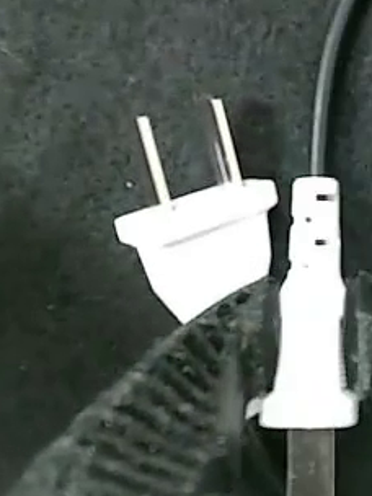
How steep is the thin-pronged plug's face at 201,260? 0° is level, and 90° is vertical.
17 degrees
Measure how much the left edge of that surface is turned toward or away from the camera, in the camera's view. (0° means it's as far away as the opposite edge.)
1 degree away
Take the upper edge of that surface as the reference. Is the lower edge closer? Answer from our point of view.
no
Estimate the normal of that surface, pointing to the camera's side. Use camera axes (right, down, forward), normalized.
(-0.03, 0.23, -0.97)
